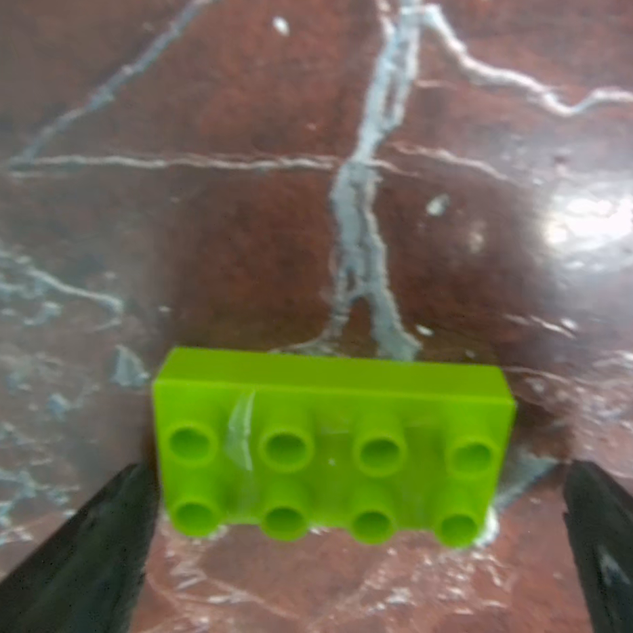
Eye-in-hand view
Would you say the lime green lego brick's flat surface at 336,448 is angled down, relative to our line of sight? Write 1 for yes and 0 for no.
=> 1
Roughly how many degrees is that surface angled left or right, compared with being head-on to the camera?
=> 1° left
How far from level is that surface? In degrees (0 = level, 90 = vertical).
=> 4°
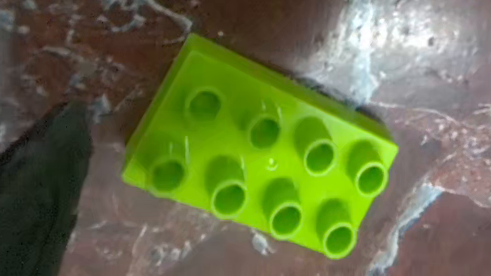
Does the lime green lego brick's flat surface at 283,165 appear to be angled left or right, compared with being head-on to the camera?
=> Right
